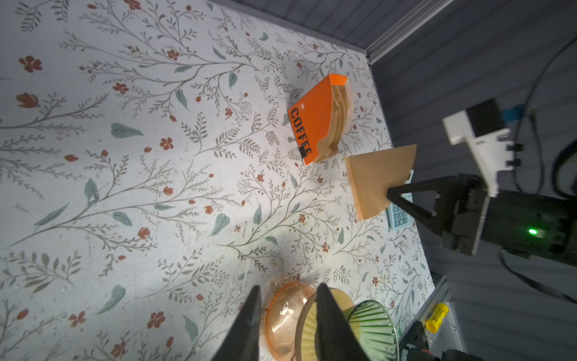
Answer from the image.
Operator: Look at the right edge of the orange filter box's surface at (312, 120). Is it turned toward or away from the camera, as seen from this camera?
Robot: Toward.
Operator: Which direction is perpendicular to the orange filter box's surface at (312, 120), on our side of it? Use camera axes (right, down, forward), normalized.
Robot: (-0.74, 0.26, -0.62)
